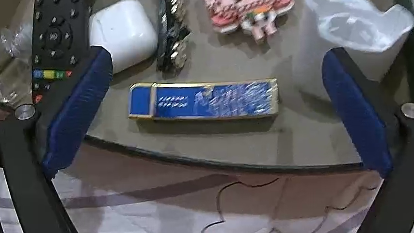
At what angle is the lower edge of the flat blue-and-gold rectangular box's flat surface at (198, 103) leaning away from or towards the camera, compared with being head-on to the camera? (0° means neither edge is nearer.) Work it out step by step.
Normal (right, down, forward): x=-0.14, y=-0.08, z=-0.99
Result: 7 deg towards
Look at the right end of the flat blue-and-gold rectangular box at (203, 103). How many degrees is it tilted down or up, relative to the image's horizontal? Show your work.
Ends: right (278, 99); left (128, 101)
Result: 1 deg up
